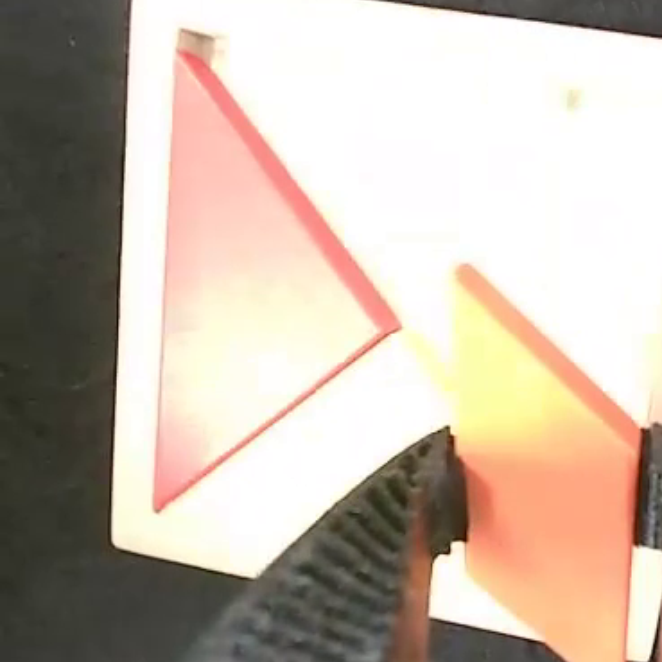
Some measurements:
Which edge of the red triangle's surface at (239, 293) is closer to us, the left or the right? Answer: the right edge
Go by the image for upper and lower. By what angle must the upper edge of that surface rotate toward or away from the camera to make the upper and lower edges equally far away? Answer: turn it 7 degrees away from the camera
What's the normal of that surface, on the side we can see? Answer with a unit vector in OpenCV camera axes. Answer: [-0.41, 0.14, -0.90]
